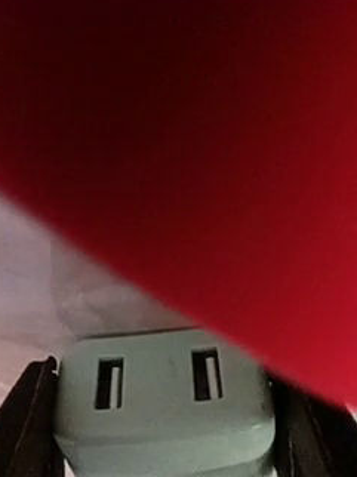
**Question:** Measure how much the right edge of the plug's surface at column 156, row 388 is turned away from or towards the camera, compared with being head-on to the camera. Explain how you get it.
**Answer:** Normal (right, down, forward): [0.01, -0.75, -0.66]
Result: Towards the camera by 1 deg

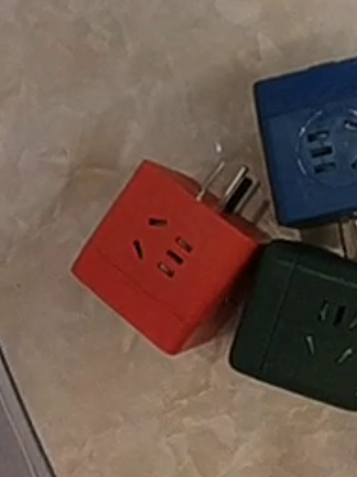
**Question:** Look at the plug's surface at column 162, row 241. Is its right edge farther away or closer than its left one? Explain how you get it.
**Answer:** Normal (right, down, forward): [-0.34, -0.04, -0.94]
Result: Closer

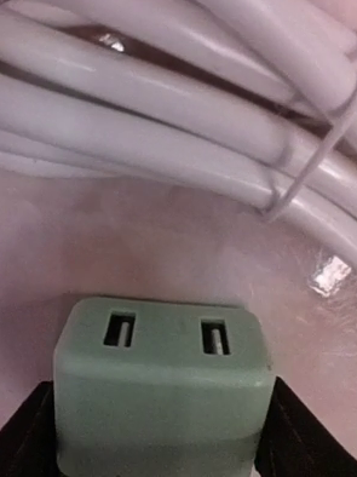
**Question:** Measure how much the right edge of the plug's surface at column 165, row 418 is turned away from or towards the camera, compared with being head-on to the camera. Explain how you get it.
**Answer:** Normal (right, down, forward): [0.06, 0.24, -0.97]
Result: Away from the camera by 2 deg

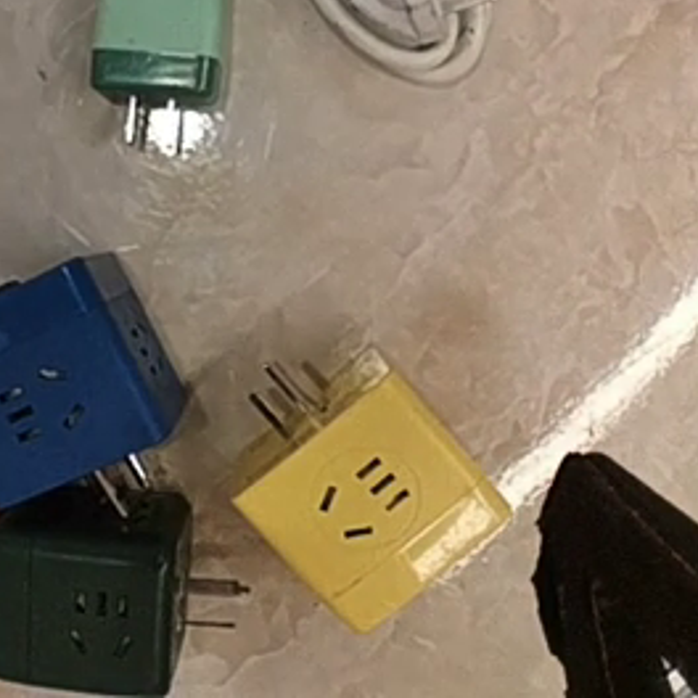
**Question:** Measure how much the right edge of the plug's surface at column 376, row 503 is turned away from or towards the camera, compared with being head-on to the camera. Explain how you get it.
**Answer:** Normal (right, down, forward): [0.07, 0.13, -0.99]
Result: Away from the camera by 6 deg

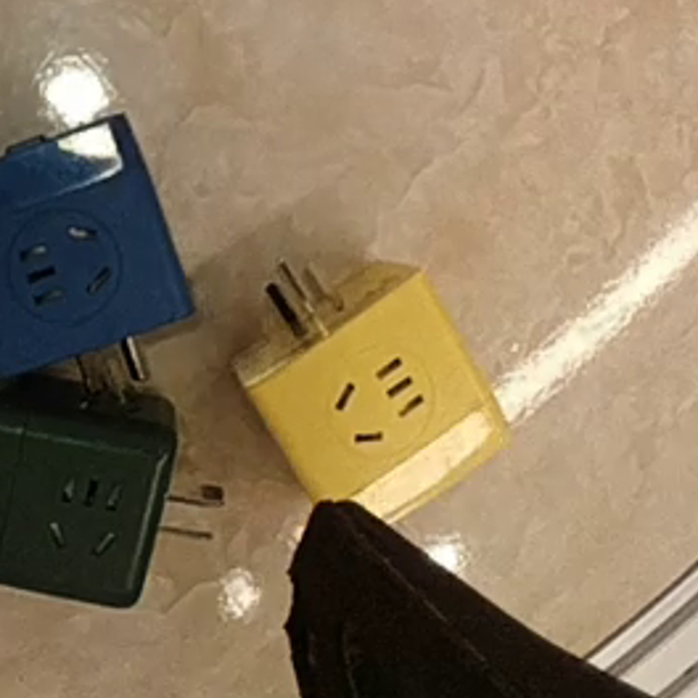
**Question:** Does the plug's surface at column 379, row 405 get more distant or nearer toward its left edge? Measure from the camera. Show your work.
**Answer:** Normal (right, down, forward): [0.20, 0.13, -0.97]
Result: Nearer

